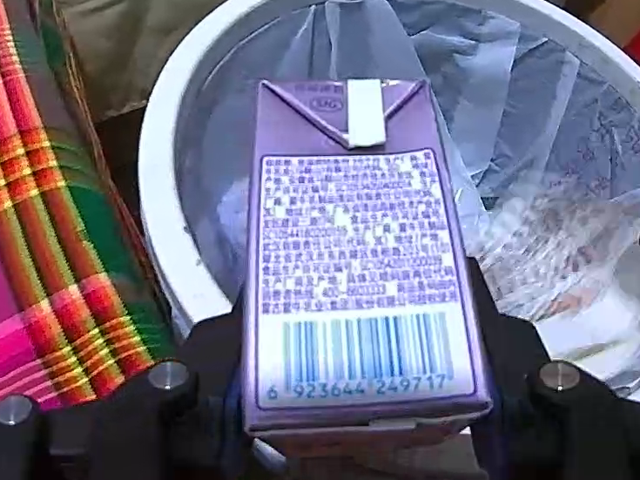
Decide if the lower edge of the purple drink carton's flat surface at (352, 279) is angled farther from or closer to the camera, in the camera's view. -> Closer to the camera.
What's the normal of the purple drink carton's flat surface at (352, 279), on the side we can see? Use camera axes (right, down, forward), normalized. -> (-0.04, -0.43, -0.90)
